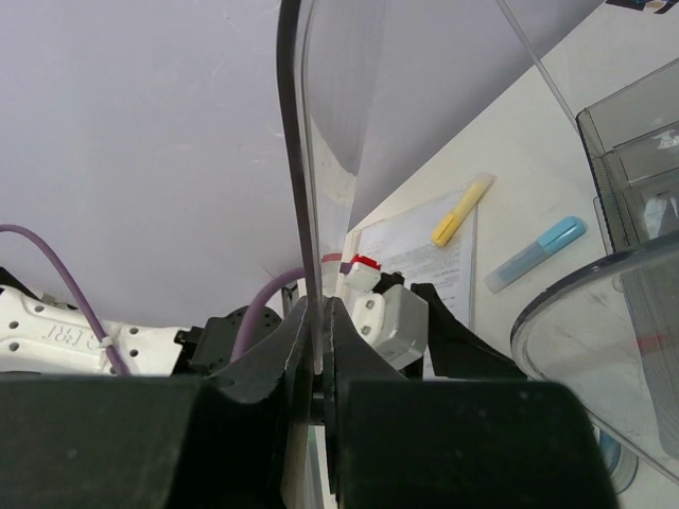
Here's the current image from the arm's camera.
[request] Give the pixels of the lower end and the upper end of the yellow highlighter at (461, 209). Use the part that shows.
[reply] (434, 244) and (489, 172)
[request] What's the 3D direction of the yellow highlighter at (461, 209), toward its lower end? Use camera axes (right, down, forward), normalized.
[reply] x=-0.63, y=0.76, z=-0.16
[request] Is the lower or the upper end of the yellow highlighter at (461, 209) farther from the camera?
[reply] upper
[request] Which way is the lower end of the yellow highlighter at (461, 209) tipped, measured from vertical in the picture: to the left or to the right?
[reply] left
